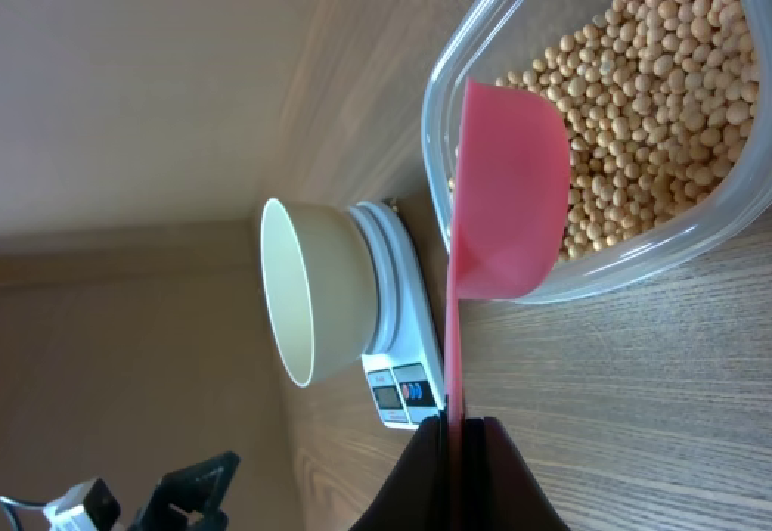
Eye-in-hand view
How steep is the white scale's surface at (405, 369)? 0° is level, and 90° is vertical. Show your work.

Normal (right, down, forward): x=-0.88, y=0.24, z=-0.42
Up: x=-0.91, y=0.13, z=-0.39
Result: 6 deg

